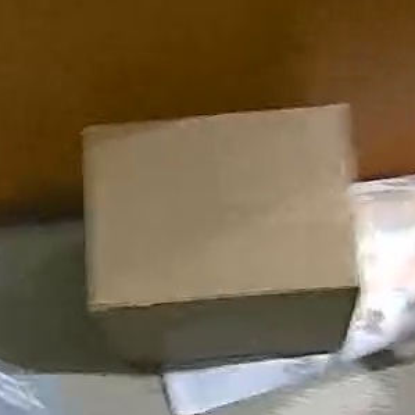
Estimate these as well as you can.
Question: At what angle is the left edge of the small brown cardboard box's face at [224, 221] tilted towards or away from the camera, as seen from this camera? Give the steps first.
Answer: Normal (right, down, forward): [-0.11, -0.39, -0.92]
Result: Away from the camera by 6°.

